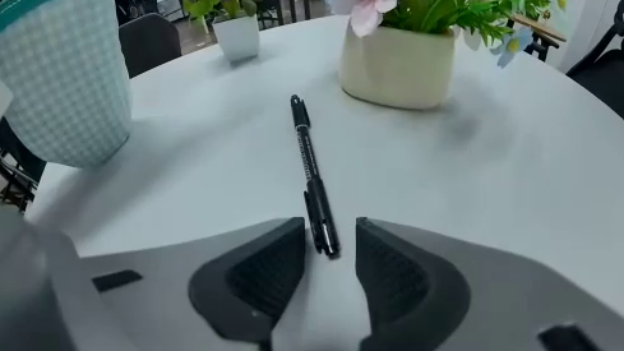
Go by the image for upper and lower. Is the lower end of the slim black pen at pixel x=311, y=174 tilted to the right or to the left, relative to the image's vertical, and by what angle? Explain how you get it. Ends: lower x=330, y=259; upper x=296, y=94
Result: To the right by 12 deg
